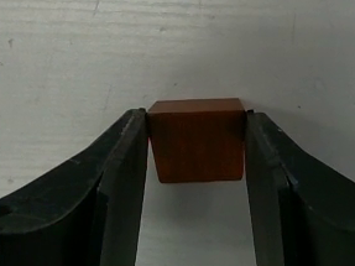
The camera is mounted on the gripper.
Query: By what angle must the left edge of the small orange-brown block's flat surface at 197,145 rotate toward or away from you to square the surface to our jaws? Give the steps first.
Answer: Normal (right, down, forward): (-0.06, 0.57, -0.82)
Line between the fingertips: (1.00, 0.00, -0.05)
Result: Turn it 1 degree toward me.
